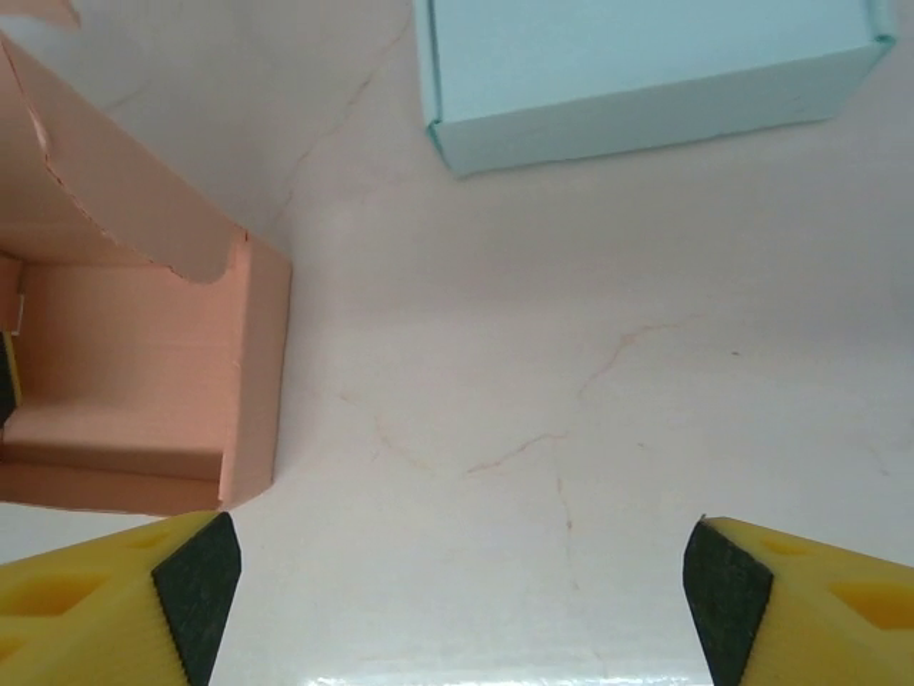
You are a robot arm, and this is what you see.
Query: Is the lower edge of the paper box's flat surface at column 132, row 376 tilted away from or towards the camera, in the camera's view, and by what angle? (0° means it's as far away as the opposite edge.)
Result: 5 degrees towards the camera.
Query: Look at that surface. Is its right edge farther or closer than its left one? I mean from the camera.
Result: Closer.
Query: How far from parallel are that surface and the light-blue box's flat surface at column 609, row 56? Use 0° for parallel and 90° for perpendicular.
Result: 1 degree.
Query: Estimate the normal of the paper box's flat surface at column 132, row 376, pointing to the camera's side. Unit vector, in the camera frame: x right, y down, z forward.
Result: [-0.18, -0.12, -0.98]
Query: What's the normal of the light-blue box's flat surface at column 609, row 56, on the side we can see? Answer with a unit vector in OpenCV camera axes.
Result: [-0.20, -0.12, -0.97]
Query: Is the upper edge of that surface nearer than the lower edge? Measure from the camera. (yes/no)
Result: No.
